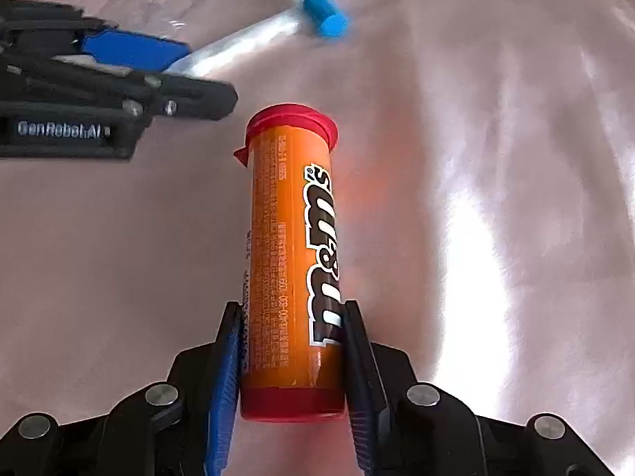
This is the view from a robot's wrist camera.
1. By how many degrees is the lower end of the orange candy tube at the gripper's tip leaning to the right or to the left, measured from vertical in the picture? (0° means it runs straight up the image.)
Left by 1°
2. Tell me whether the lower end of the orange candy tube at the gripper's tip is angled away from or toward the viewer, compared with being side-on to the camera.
Toward
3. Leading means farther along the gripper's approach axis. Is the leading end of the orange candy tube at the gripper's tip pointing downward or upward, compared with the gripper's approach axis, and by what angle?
Up by 45°
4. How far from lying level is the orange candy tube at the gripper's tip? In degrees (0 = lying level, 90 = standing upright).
2°
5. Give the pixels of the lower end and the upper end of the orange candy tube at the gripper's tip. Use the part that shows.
290,422 and 293,104
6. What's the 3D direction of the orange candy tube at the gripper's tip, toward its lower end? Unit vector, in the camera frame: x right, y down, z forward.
[0.02, 0.89, -0.46]
